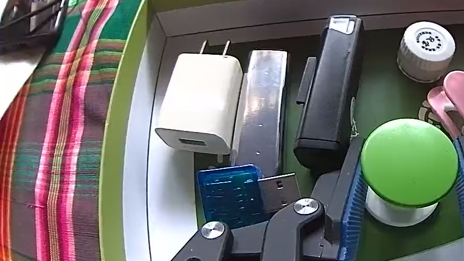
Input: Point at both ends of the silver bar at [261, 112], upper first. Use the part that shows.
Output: [270, 48] and [257, 176]
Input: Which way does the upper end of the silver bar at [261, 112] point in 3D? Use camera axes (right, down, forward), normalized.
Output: (0.14, -0.89, 0.42)
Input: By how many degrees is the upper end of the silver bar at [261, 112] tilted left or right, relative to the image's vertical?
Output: 6 degrees right
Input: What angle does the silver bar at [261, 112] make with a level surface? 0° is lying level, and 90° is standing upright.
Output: 0 degrees
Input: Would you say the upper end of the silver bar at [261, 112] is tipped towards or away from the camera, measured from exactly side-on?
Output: away
